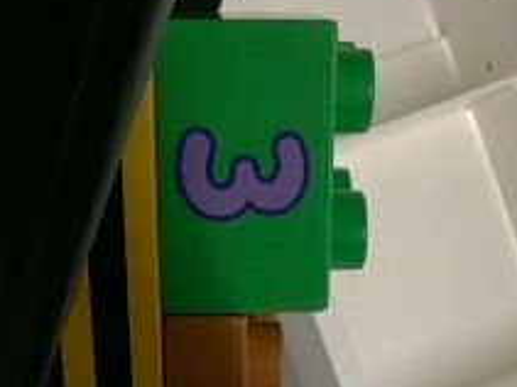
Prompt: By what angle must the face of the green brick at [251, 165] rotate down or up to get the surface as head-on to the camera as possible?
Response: turn it up by 8 degrees

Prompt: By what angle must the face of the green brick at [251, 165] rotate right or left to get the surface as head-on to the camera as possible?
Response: turn it left by 2 degrees

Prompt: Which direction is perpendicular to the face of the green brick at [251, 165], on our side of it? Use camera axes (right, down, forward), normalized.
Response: [0.05, 0.17, -0.99]

